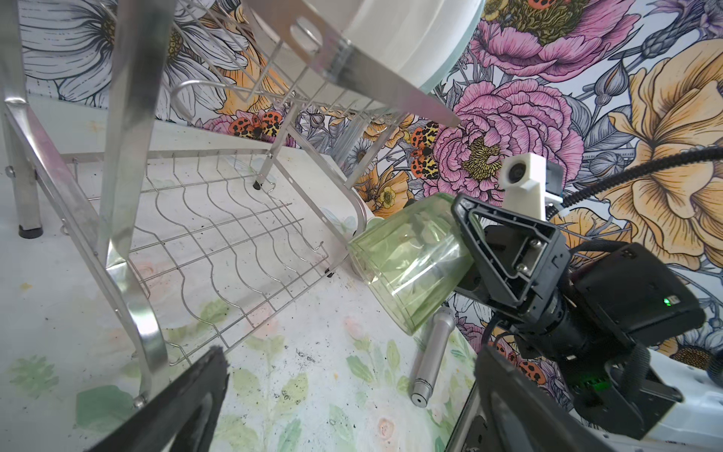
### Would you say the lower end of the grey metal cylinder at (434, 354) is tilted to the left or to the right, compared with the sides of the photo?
left

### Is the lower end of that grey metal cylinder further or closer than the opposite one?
closer

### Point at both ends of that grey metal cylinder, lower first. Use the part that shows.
(416, 405) and (449, 307)

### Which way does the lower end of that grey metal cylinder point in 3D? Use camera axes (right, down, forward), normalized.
(-0.48, 0.34, -0.81)

